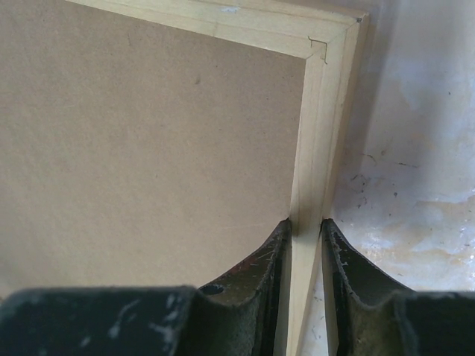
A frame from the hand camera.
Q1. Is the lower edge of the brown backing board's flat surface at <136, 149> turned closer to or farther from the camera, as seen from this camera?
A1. farther

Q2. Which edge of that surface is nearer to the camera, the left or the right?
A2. right

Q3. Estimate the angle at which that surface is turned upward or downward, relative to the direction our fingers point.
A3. 15° up

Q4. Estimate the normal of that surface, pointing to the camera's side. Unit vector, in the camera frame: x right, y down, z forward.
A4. [-0.50, 0.53, -0.69]

